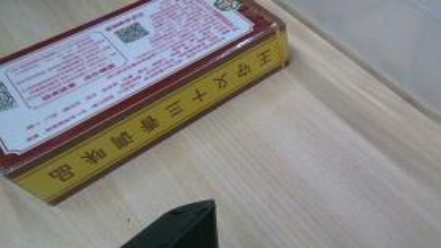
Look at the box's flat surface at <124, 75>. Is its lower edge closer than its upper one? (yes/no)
yes
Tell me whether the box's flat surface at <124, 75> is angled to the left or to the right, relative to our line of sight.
left
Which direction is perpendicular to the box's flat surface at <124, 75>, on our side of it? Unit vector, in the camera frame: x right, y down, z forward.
x=-0.23, y=-0.62, z=-0.75
